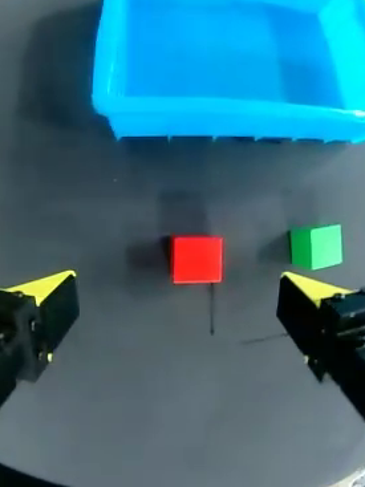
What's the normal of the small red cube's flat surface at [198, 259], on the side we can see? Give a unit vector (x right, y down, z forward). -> (0.13, 0.07, -0.99)
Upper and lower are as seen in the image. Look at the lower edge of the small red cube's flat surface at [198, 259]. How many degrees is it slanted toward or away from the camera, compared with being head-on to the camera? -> 7° away
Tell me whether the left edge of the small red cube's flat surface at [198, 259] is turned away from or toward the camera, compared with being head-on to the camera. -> Toward
